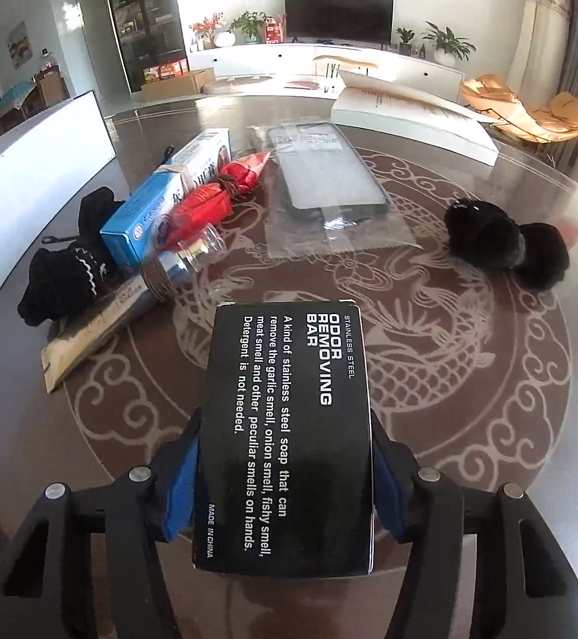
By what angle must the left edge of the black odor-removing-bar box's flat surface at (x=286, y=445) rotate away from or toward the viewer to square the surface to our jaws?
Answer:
turn it toward the viewer by 3 degrees
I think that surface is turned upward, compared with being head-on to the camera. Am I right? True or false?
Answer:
true
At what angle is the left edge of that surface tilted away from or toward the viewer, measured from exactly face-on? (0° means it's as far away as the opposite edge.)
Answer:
away from the viewer by 2 degrees
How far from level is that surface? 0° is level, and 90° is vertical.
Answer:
1 degree
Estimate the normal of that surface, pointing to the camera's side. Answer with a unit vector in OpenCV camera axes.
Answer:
x=-0.03, y=-0.55, z=-0.84
